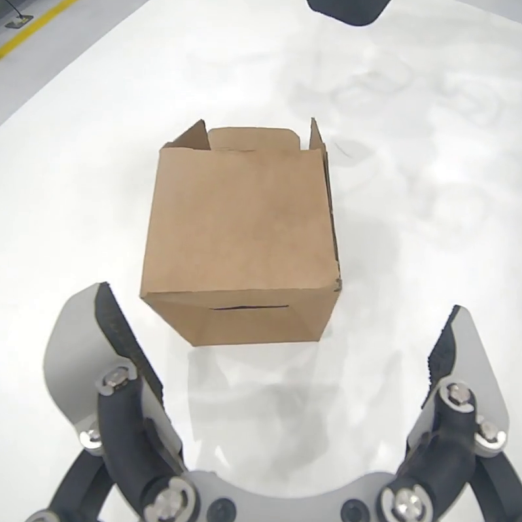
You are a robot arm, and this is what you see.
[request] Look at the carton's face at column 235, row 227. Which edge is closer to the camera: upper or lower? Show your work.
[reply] Normal (right, down, forward): [-0.06, -0.49, -0.87]
Result: The lower edge
